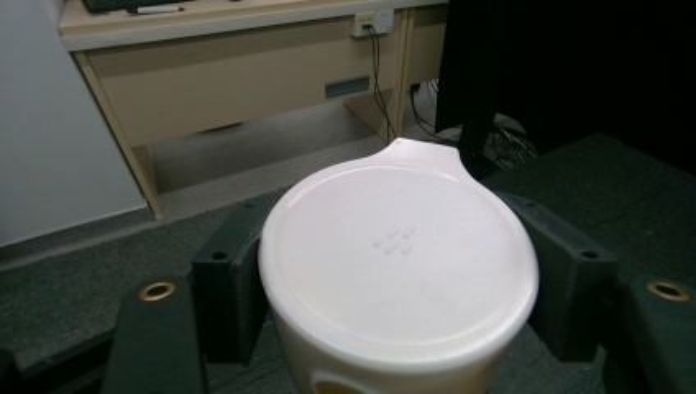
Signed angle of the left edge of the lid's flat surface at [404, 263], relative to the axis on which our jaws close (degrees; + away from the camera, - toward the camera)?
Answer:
-1
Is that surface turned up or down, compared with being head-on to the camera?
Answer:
up
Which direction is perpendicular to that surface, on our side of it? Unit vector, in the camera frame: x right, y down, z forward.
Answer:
(0.02, -0.71, -0.70)
